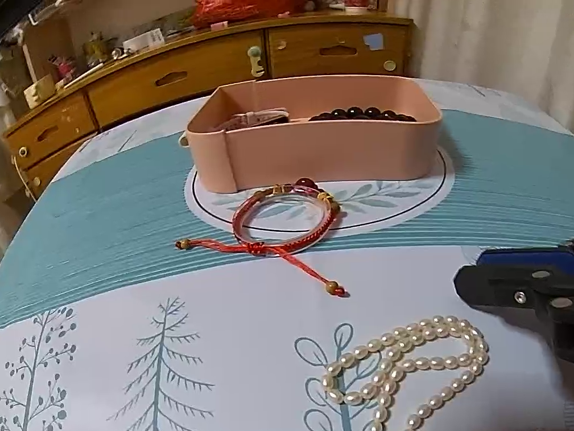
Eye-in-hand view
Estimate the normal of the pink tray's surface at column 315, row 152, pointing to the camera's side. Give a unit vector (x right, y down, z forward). (-0.04, 0.62, -0.78)
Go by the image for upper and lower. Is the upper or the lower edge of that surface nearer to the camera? The upper edge
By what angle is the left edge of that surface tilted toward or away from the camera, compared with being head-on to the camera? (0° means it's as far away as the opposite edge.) 0 deg
